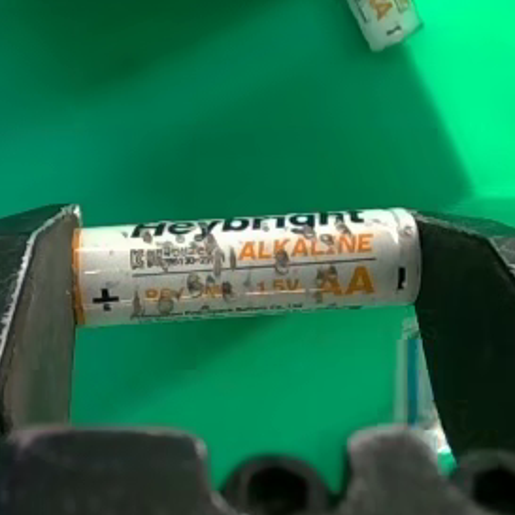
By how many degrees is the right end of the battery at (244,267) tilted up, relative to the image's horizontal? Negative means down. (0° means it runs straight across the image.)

4

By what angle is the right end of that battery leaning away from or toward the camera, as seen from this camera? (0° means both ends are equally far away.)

Away by 3 degrees.

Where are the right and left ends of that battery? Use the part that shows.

(420,256) and (73,278)

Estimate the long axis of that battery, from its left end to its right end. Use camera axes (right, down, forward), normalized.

(1.00, -0.07, 0.07)

